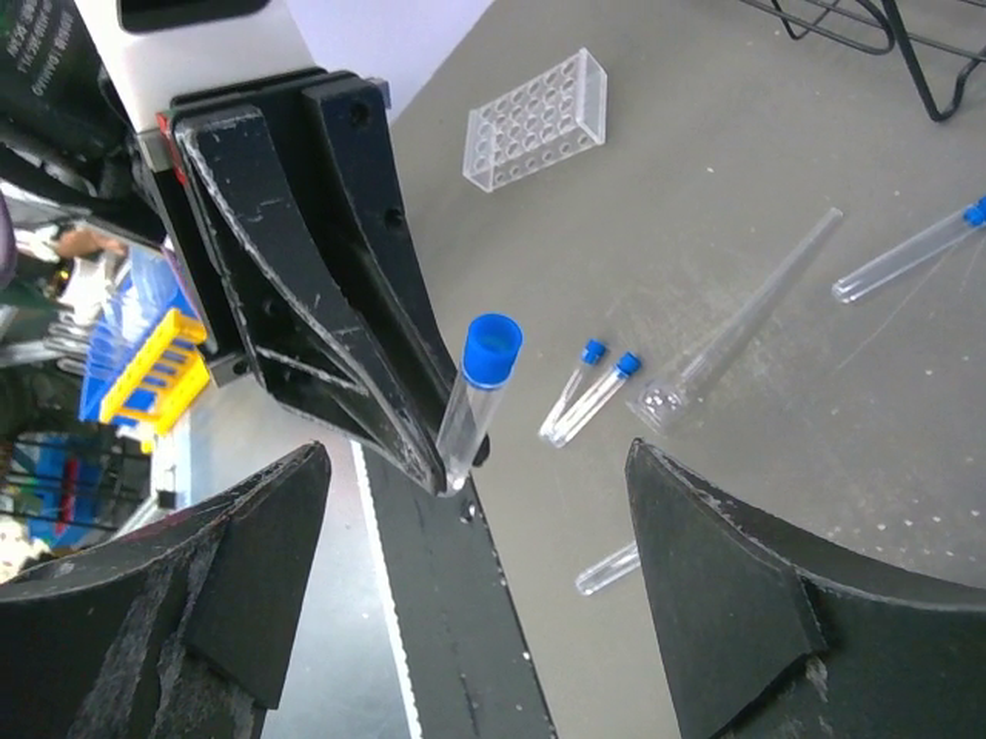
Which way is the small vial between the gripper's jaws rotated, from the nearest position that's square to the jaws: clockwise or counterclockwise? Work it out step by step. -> Ends: lower column 444, row 494; upper column 502, row 315
Axis, upper to lower (right, down, forward): x=-0.19, y=0.56, z=0.81
Fingers: x=0.00, y=-0.76, z=0.65
Result: clockwise
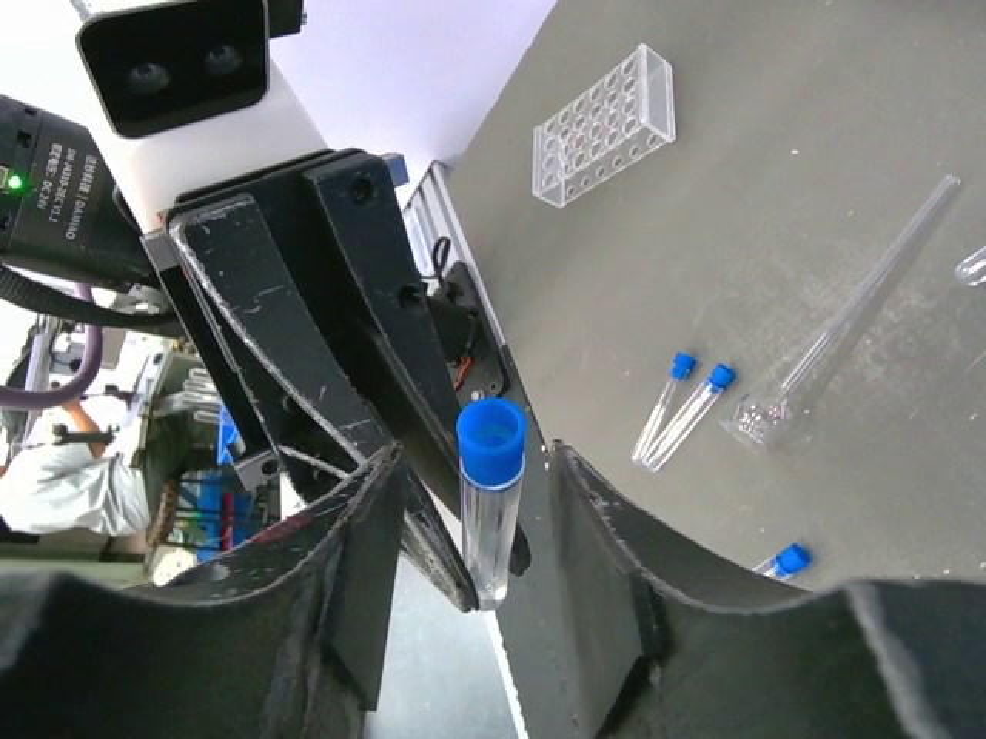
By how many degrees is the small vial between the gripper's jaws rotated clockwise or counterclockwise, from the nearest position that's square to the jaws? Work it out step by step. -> Ends: upper column 491, row 399; lower column 487, row 610
Axis, lower to upper (right, down, forward): x=0.02, y=-0.67, z=-0.75
Fingers: x=0.00, y=-0.76, z=0.65
Result: 0 degrees
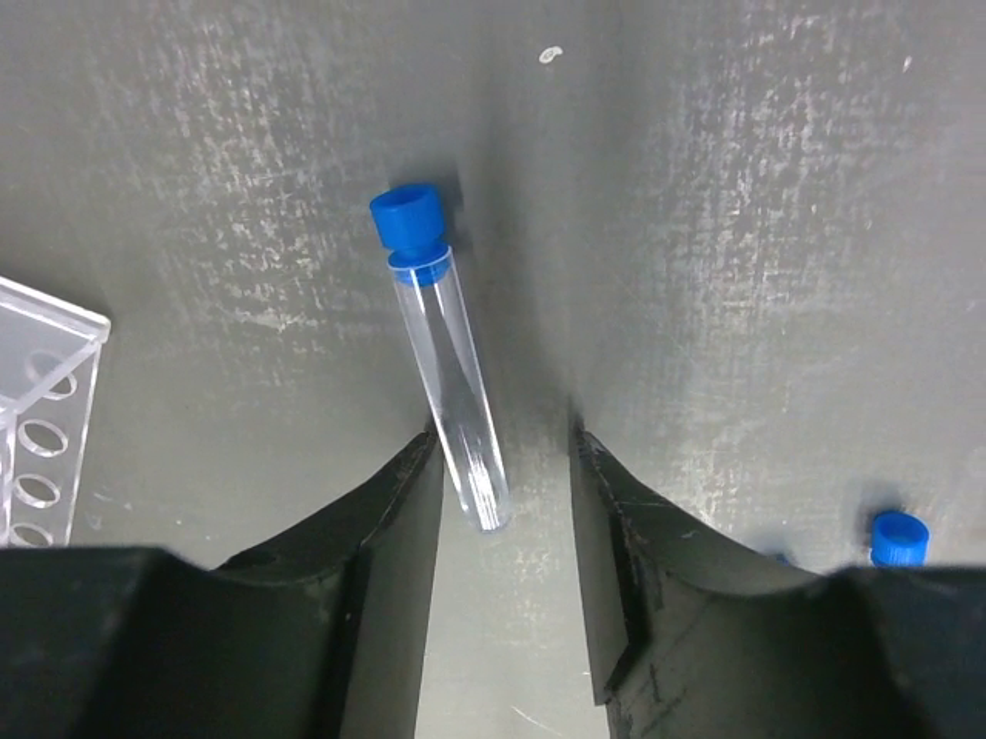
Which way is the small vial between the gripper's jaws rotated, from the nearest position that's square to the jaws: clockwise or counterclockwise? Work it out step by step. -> Ends: upper column 403, row 185; lower column 492, row 530
Axis, lower to upper (right, down, forward): x=-0.17, y=-0.81, z=-0.56
Fingers: x=0.02, y=-0.76, z=0.65
Result: counterclockwise
